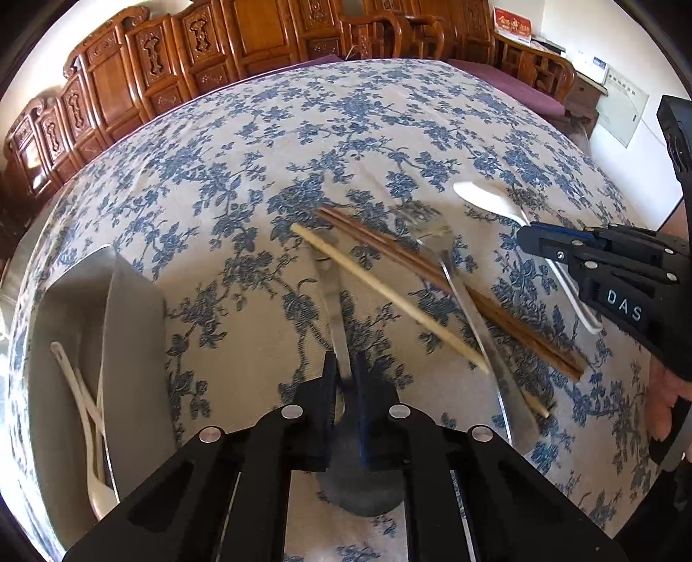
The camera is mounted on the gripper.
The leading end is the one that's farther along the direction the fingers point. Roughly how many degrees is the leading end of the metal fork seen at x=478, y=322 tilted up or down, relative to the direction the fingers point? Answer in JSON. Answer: {"direction": "up", "degrees": 50}
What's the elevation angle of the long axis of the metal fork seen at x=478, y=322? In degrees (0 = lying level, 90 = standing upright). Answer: 4 degrees
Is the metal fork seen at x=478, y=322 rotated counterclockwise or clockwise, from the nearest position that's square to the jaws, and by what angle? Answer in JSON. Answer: {"direction": "counterclockwise", "degrees": 24}
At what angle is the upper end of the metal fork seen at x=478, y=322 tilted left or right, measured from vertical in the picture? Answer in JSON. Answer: {"direction": "left", "degrees": 25}
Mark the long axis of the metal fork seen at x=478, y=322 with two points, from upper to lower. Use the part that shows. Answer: x=409, y=199 and x=527, y=452
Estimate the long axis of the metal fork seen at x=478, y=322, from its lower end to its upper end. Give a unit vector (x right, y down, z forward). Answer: [-0.33, -0.84, 0.43]
